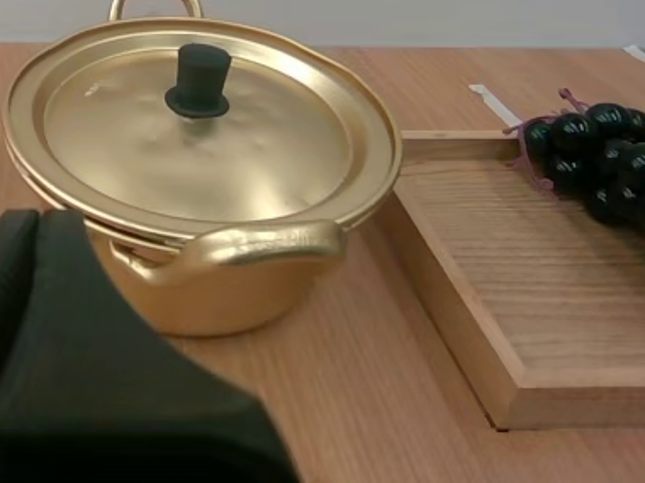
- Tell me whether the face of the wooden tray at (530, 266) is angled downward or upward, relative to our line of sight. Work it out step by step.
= Normal (right, down, forward): x=0.22, y=-0.72, z=-0.66
Result: Upward.
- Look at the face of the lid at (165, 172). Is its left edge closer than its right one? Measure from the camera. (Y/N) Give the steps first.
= Normal (right, down, forward): x=0.22, y=-0.74, z=-0.64
Result: Y
